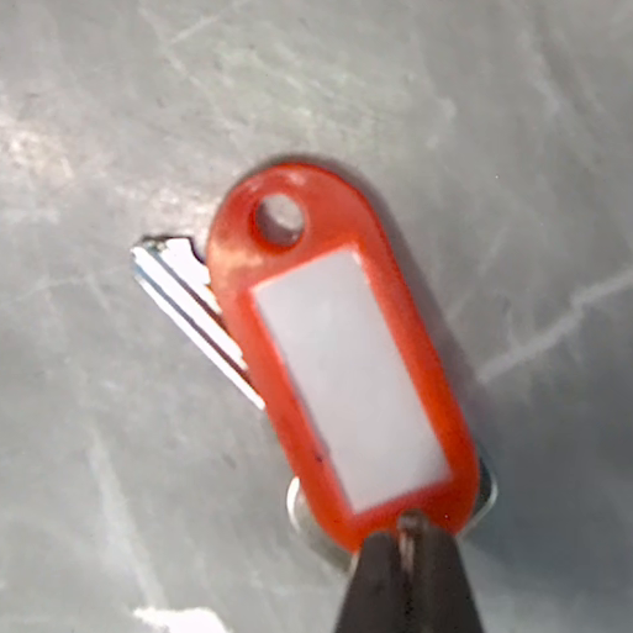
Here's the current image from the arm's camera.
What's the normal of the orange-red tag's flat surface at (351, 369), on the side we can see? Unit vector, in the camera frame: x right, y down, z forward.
x=-0.19, y=0.39, z=-0.90
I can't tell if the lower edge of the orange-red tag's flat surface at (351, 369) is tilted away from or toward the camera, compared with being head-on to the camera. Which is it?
away
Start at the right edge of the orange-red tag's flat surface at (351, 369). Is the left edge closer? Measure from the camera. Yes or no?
no
